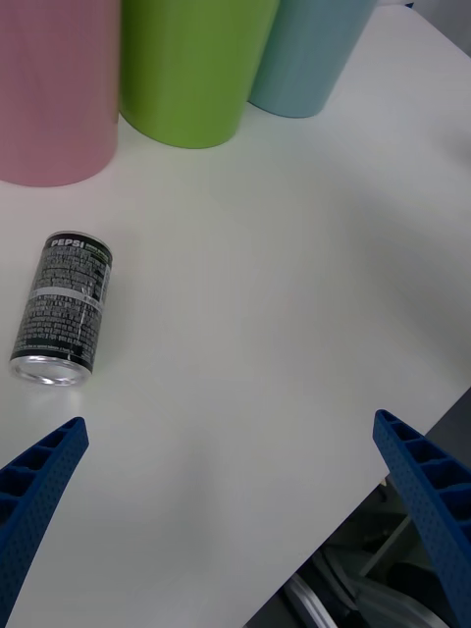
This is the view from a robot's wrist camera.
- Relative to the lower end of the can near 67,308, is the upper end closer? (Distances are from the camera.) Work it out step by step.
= Ends: upper 84,233; lower 49,384
Axis, lower to upper (right, down, forward): [0.00, -0.88, 0.48]
Result: no
